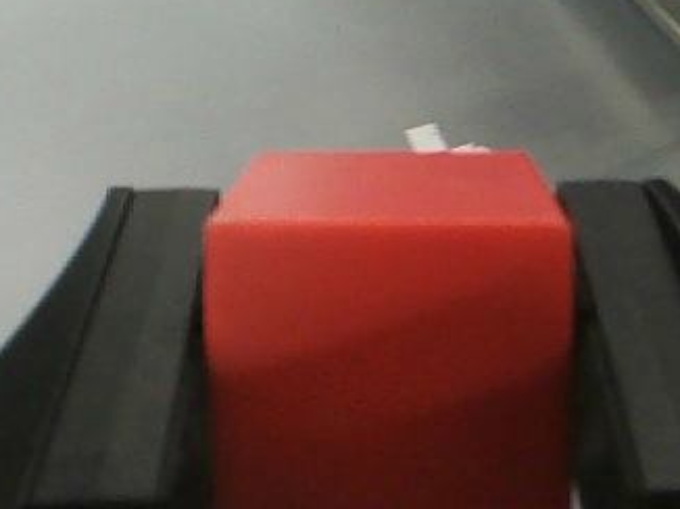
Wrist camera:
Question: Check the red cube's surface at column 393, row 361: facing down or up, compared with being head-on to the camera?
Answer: down

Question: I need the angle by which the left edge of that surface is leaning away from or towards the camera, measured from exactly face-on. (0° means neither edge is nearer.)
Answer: 4 degrees towards

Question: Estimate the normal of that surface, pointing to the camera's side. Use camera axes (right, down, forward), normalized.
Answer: (0.02, 0.41, -0.91)

